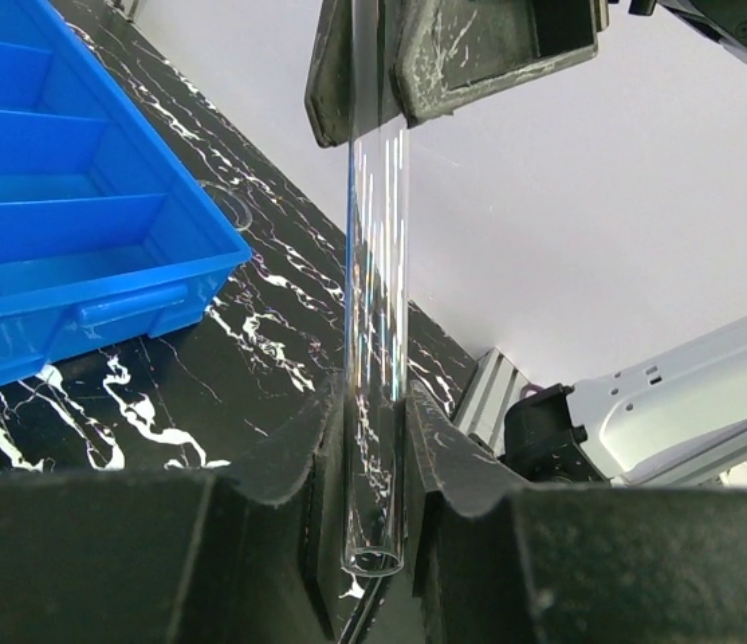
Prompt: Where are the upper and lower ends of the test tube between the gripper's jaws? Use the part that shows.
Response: (378, 0) and (374, 576)

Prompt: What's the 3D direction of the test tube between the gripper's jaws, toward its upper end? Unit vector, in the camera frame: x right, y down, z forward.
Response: (0.01, -1.00, 0.08)

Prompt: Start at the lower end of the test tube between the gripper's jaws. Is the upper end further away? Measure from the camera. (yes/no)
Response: yes

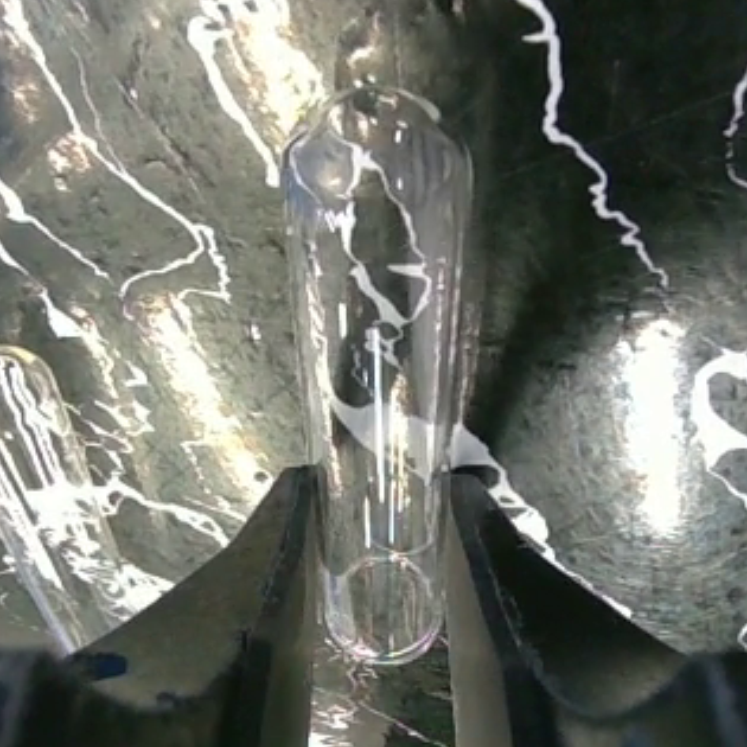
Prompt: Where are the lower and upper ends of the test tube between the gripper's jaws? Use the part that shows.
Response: (381, 663) and (372, 86)

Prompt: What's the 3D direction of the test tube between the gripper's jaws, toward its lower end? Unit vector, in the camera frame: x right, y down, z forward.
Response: (0.01, 0.83, 0.55)

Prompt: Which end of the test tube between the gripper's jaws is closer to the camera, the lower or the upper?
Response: upper

